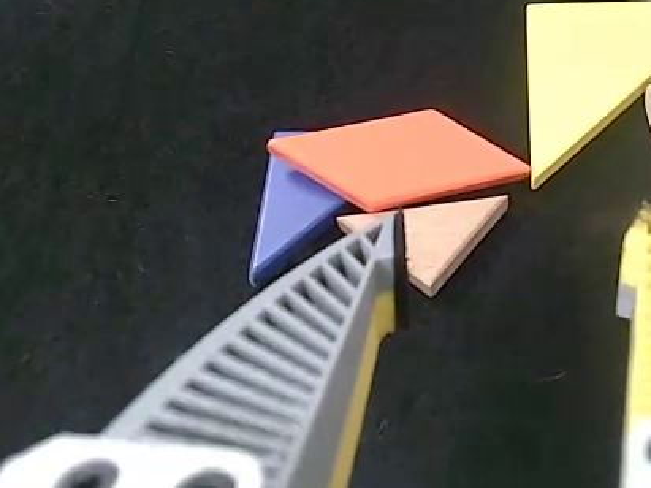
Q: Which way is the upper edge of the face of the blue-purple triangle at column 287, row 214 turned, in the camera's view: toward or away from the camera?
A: Away.
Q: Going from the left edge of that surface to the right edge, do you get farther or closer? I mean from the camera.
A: Closer.
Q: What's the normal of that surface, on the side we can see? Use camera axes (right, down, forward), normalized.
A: x=-0.23, y=-0.37, z=-0.90
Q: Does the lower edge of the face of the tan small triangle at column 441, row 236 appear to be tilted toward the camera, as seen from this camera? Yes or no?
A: Yes.
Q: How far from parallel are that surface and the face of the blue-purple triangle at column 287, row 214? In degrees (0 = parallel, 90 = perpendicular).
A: 3°.
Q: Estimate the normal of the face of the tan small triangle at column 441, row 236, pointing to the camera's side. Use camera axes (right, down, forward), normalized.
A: x=-0.18, y=-0.39, z=-0.90
